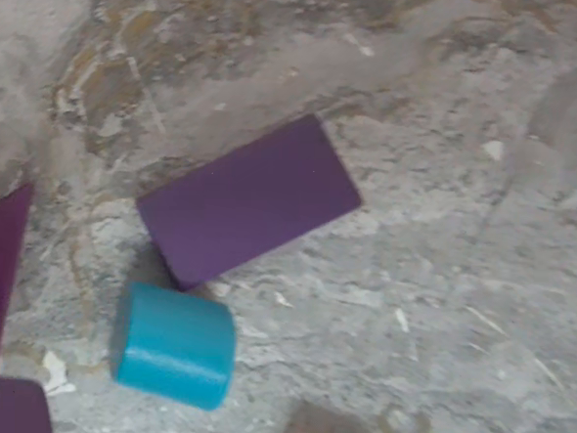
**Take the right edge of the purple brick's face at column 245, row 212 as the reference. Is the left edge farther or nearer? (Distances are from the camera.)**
nearer

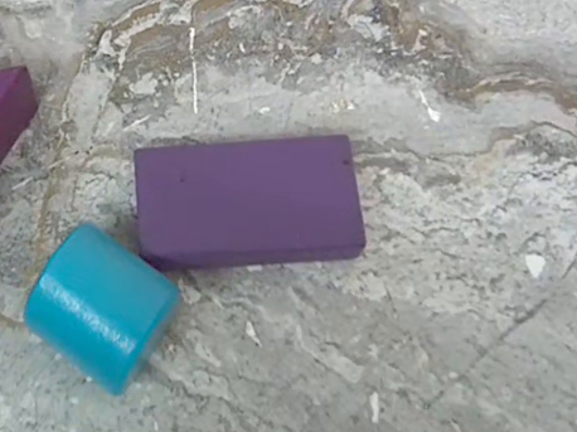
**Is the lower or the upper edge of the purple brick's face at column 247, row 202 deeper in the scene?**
upper

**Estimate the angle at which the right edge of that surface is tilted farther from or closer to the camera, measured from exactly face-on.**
5° farther

